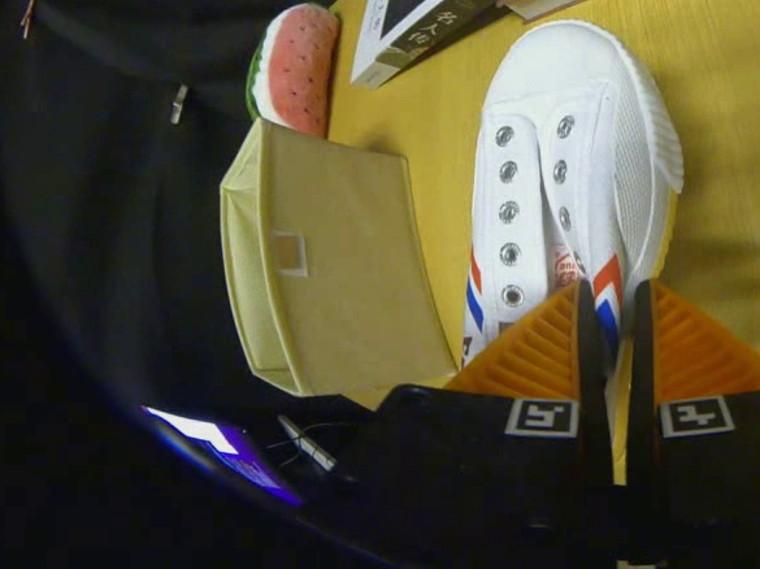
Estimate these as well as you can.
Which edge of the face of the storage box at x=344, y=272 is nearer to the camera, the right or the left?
Left.

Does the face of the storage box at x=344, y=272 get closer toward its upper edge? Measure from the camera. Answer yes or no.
No.

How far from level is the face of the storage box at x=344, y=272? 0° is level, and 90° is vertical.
88 degrees.

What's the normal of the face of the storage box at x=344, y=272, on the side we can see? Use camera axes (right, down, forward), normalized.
(0.53, -0.15, -0.84)

